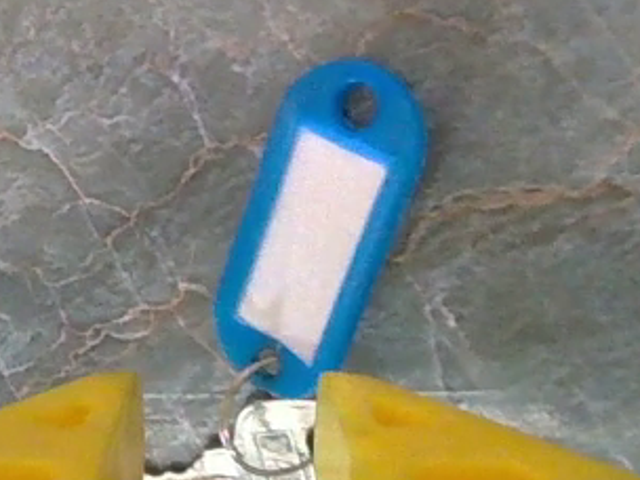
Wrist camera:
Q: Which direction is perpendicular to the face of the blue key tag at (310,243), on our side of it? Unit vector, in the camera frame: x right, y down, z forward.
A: [-0.24, 0.33, -0.91]
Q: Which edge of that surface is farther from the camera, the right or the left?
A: Left.
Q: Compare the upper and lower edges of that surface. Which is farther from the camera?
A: Lower.
